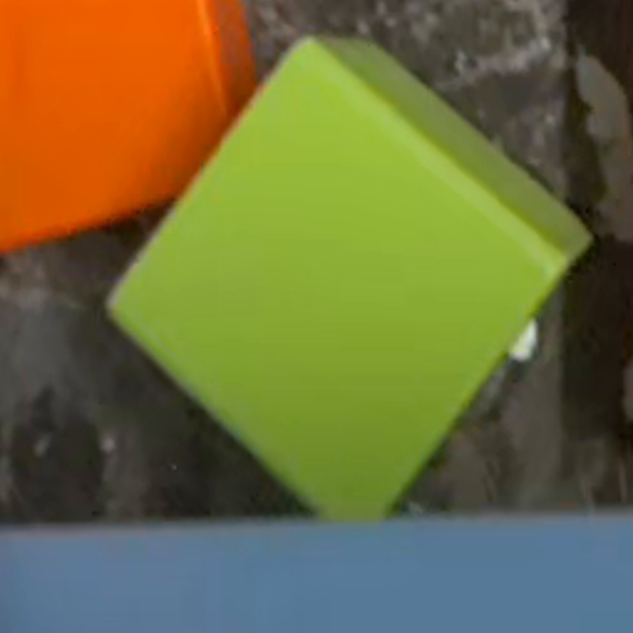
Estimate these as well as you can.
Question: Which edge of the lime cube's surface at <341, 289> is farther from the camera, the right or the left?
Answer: left

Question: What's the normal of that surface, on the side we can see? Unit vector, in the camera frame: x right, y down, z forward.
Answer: x=-0.24, y=0.10, z=-0.97

